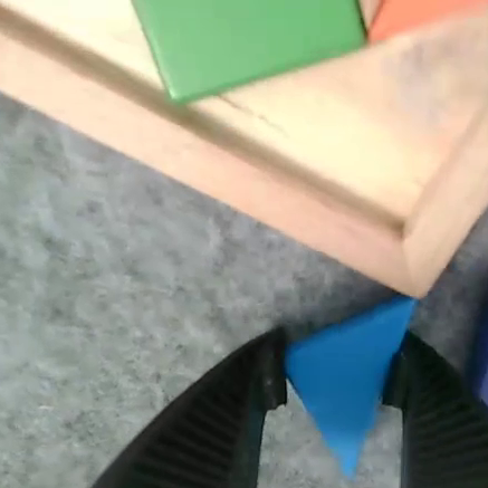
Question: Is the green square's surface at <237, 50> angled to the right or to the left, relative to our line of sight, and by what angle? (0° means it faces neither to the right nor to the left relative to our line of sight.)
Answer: Left by 10 degrees.

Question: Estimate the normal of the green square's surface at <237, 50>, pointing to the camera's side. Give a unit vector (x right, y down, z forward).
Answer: x=-0.17, y=0.40, z=-0.90

